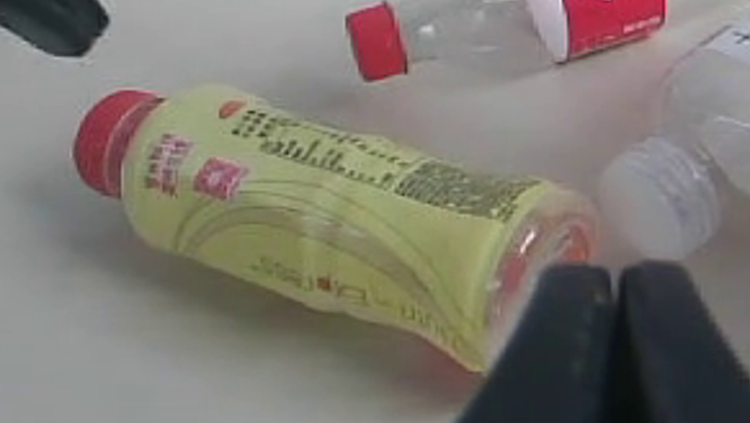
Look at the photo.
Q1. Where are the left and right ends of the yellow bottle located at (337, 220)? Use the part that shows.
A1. (78, 133) and (579, 302)

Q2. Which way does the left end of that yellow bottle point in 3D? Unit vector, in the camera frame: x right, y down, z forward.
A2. [-0.77, -0.27, 0.58]

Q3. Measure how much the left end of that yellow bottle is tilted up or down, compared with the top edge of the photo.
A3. up by 19°

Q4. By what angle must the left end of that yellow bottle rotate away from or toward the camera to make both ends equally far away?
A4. turn it toward the camera by 39°

